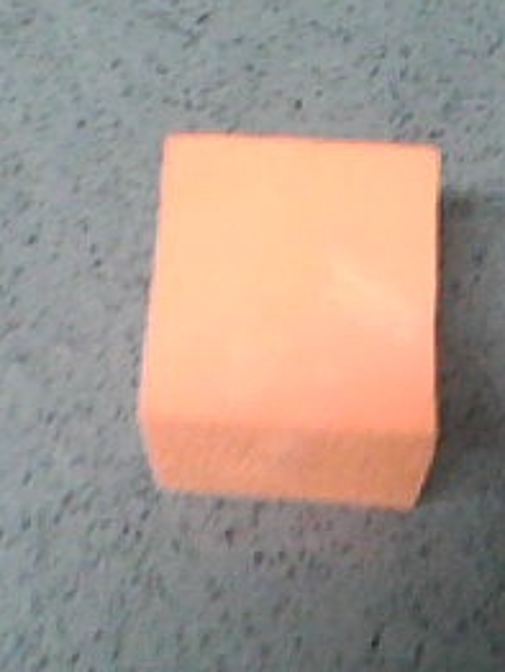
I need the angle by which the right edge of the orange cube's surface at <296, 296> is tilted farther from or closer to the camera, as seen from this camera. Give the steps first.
Normal (right, down, forward): (-0.01, -0.35, -0.94)
Result: farther from the camera by 2 degrees
